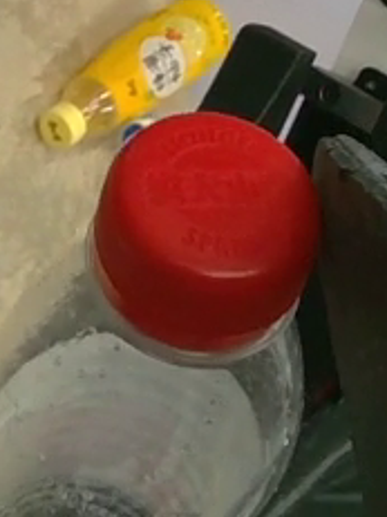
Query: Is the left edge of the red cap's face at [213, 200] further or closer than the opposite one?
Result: Closer
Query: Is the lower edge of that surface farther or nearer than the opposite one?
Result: Nearer
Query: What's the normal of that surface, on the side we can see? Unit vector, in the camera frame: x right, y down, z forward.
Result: x=0.23, y=-0.46, z=-0.86
